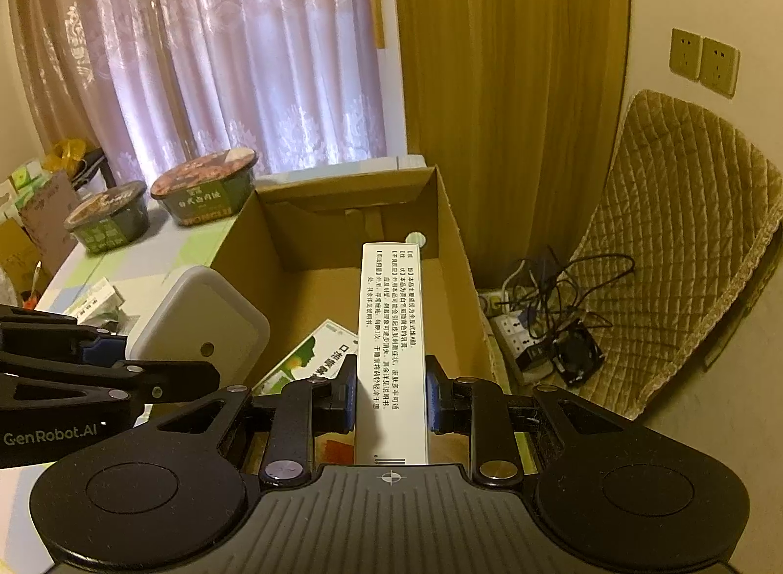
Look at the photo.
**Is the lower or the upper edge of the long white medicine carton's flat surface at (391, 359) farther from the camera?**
upper

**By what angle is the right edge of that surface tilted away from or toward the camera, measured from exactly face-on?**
1 degree toward

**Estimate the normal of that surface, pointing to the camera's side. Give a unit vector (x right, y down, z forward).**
[-0.02, -0.55, -0.84]

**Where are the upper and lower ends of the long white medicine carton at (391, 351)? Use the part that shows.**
(391, 237) and (391, 465)

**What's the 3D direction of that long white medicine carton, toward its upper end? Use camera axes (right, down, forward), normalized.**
[0.00, -0.84, 0.55]

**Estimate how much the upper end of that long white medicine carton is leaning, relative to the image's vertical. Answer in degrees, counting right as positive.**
0

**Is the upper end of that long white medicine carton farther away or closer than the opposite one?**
farther away

